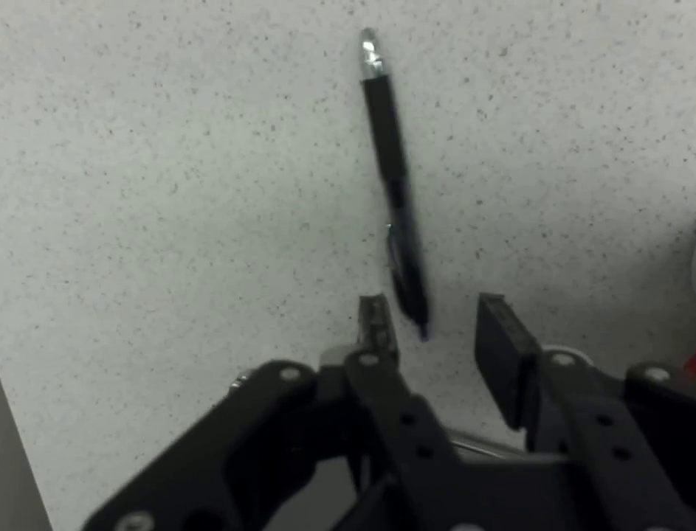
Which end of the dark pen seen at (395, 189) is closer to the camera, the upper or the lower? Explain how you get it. Ends: upper (369, 28); lower (419, 340)
Axis, lower to upper (right, down, forward): [-0.19, -0.90, -0.39]
Result: upper
